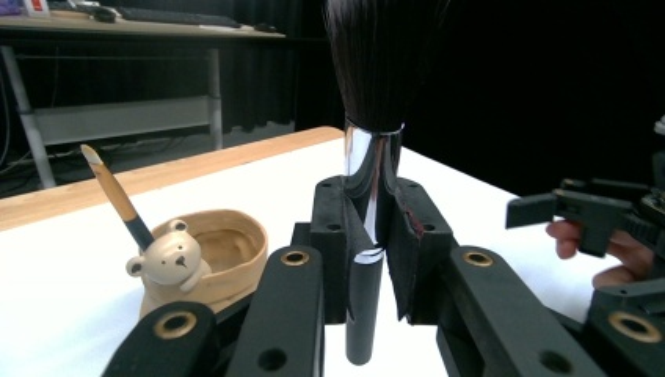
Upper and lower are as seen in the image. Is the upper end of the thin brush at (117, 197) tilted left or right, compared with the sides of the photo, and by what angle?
33 deg left
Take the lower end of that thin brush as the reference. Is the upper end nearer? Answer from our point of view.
yes
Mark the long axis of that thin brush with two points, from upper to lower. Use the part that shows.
(83, 144) and (148, 245)
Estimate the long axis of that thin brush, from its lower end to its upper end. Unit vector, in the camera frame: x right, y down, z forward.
[-0.02, -0.72, -0.69]
